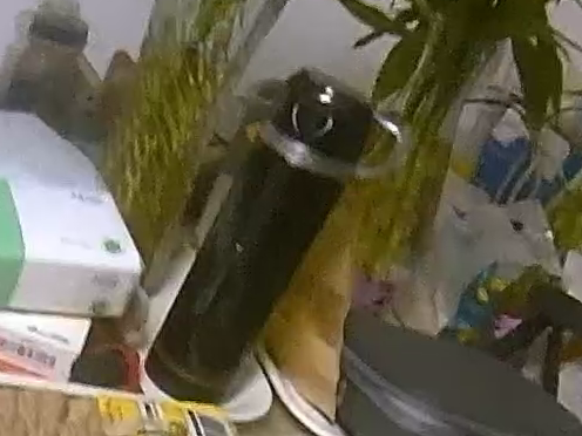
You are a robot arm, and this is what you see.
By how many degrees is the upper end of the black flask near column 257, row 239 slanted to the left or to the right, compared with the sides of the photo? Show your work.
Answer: Ends: upper column 342, row 85; lower column 171, row 395
Result: 29 deg to the right.
